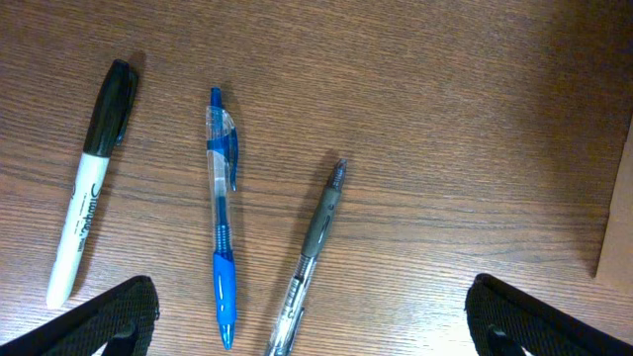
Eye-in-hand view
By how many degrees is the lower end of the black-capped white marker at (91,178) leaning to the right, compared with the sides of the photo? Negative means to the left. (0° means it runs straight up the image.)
-17
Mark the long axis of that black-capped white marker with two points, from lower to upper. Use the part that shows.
(52,308) and (126,62)
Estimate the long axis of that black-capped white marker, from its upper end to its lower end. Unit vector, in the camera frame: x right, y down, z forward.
(-0.32, 0.95, 0.05)
